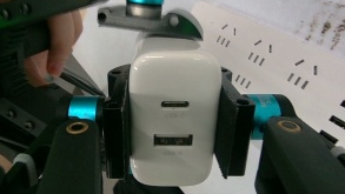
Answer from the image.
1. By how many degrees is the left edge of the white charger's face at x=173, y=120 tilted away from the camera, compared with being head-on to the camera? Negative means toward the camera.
-7
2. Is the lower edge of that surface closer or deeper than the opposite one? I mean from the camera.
Deeper.
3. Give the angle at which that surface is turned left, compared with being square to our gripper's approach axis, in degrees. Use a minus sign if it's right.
1
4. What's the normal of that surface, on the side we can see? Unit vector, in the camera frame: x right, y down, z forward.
x=0.11, y=0.38, z=-0.92
